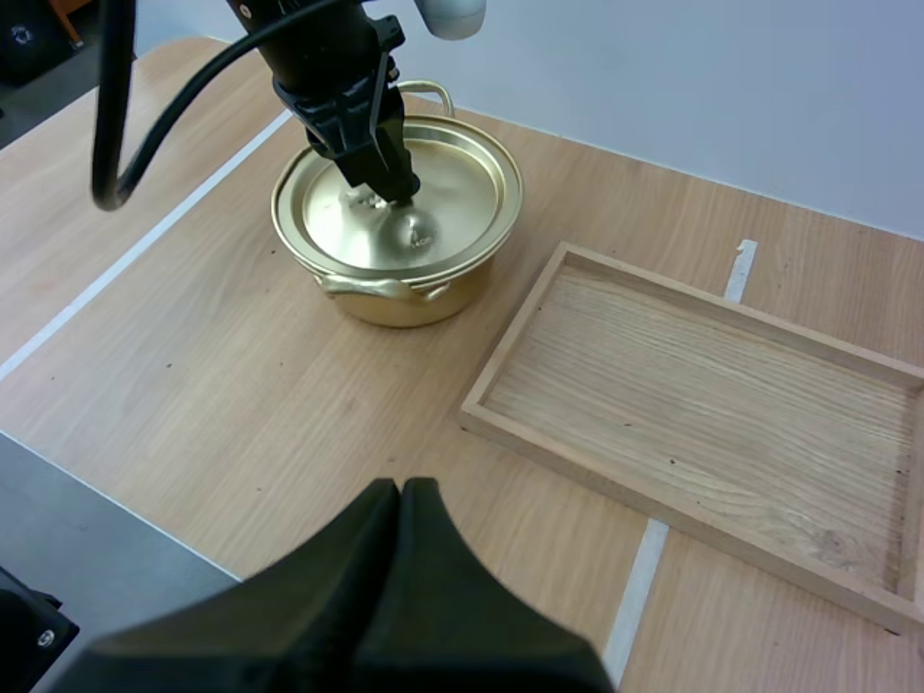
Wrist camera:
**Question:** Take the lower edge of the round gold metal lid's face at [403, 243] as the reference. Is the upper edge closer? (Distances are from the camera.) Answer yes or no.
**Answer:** No

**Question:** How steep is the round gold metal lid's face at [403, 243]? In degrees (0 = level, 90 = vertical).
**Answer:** 1 deg

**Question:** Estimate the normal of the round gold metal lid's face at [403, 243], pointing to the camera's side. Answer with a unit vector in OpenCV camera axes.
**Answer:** (-0.04, -0.56, -0.83)

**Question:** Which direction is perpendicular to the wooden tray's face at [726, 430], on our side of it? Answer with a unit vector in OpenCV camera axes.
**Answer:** (-0.04, -0.55, -0.83)

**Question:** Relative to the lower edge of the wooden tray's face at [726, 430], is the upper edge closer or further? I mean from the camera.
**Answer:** Further

